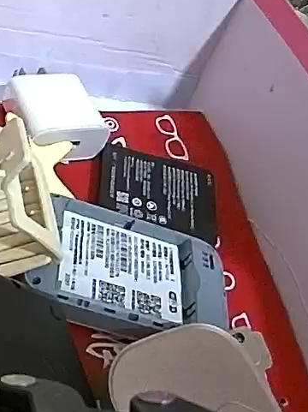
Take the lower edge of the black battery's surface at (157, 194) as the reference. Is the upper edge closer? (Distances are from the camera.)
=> no
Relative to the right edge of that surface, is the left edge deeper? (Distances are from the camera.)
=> no
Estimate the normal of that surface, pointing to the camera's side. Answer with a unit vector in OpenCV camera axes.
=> (0.38, -0.58, -0.72)
